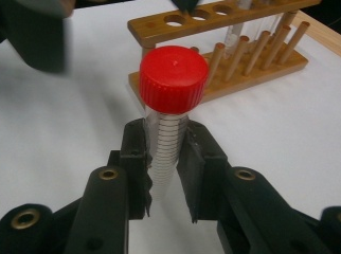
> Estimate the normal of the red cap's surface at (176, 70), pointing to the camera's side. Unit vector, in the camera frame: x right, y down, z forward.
x=0.13, y=-0.62, z=-0.78
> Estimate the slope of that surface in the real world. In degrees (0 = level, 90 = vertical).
1°
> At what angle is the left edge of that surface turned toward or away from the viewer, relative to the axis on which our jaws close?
1° toward the viewer
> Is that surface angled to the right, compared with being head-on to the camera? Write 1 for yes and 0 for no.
1
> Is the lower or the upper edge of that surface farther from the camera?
the upper edge
